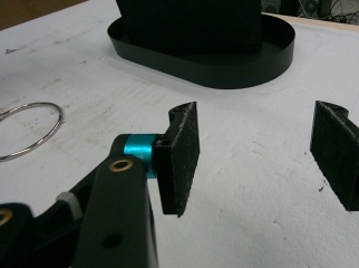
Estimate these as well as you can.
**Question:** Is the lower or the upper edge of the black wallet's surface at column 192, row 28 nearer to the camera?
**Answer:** the upper edge

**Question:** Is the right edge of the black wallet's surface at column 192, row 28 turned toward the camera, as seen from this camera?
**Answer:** yes

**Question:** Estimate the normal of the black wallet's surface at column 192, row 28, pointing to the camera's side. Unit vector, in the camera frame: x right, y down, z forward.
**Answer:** x=-0.27, y=0.60, z=-0.76

